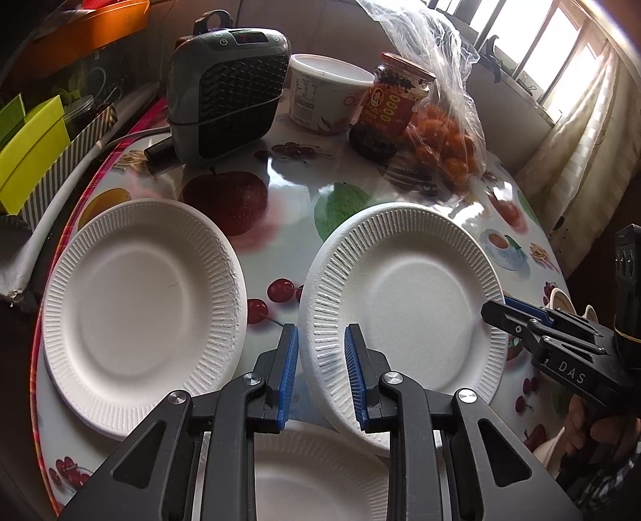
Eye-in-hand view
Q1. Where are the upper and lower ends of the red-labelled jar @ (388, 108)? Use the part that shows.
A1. (411, 61) and (365, 157)

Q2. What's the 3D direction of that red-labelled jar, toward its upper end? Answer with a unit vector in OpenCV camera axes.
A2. x=0.25, y=-0.51, z=-0.82

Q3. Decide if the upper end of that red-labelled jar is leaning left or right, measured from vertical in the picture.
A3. right

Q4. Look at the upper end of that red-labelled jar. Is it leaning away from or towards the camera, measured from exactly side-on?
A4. towards

